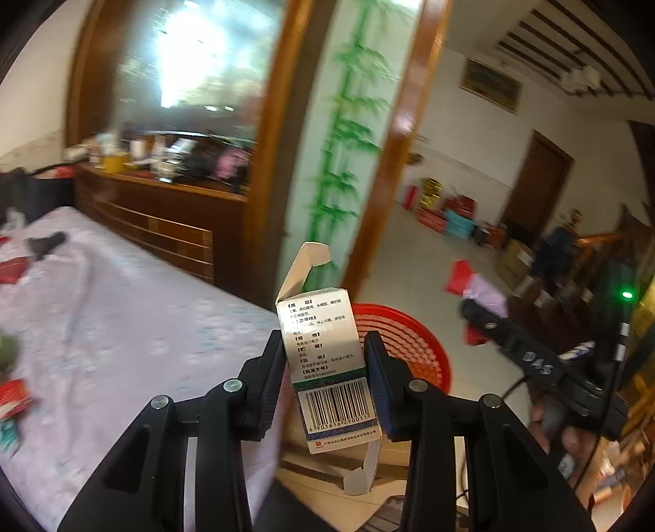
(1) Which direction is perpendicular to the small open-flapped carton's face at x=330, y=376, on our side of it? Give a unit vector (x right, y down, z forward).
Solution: [0.00, -0.33, -0.94]
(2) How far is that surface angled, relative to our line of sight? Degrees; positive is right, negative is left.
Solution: 1
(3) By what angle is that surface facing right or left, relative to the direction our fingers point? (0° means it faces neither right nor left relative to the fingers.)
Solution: 1 degree left
